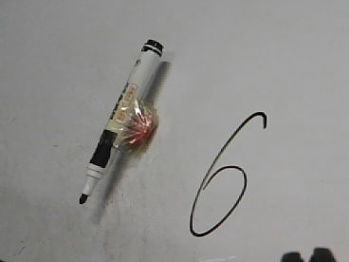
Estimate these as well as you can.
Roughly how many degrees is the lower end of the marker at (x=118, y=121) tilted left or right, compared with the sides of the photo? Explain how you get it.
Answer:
Ends: lower (x=78, y=203); upper (x=156, y=41)
Result: Left by 26°.
